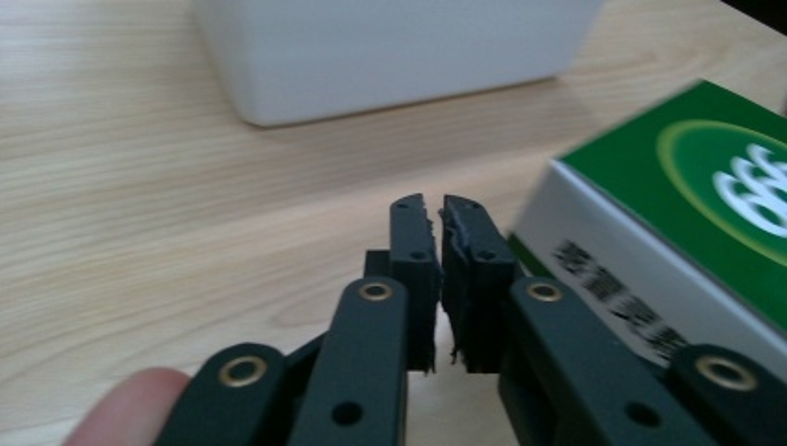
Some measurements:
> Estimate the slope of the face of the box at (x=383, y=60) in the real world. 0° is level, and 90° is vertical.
87 degrees
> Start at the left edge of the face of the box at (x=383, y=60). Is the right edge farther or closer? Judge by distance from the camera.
farther
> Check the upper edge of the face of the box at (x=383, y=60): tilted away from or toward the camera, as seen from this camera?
toward
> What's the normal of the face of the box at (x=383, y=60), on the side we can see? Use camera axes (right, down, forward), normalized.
[0.44, 0.77, -0.47]
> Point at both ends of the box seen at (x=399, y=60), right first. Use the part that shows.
(x=596, y=41) and (x=210, y=79)
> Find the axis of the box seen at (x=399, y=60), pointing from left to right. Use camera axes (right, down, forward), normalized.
[0.88, -0.25, 0.41]
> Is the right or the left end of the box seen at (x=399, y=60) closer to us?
left
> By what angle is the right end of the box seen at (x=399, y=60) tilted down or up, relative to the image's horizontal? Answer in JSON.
{"direction": "up", "degrees": 6}
